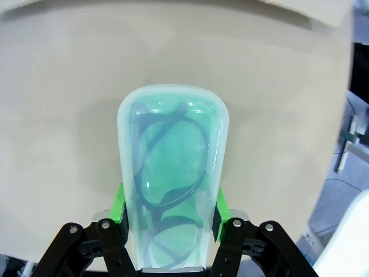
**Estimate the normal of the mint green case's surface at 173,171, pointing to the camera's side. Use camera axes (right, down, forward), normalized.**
[0.07, 0.22, -0.97]

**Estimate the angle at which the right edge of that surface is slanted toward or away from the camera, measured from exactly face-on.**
1° away

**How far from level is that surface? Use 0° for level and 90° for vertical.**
11°

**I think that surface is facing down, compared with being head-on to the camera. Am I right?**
yes

